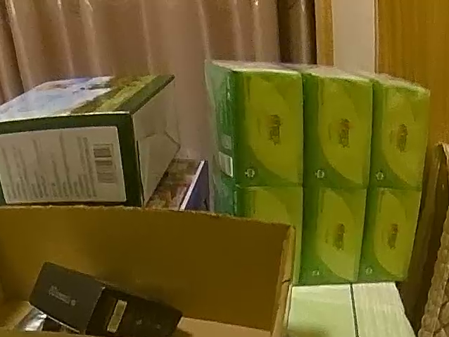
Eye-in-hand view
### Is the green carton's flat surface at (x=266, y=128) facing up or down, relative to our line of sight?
Down

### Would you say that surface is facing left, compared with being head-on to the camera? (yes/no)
No

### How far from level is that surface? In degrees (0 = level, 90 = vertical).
87°

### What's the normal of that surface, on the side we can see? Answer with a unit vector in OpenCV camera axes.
(0.24, 0.26, -0.93)

